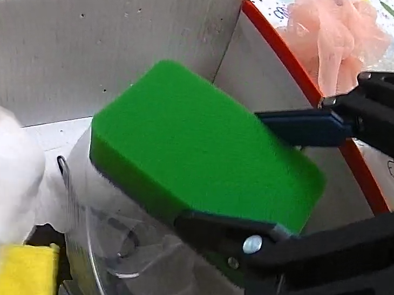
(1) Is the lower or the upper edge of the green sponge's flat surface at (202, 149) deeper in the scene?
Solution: the upper edge
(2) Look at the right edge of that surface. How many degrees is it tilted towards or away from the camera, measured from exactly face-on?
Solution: 19 degrees away from the camera
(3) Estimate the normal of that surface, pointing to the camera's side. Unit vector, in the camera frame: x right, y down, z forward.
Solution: [0.27, -0.55, -0.79]
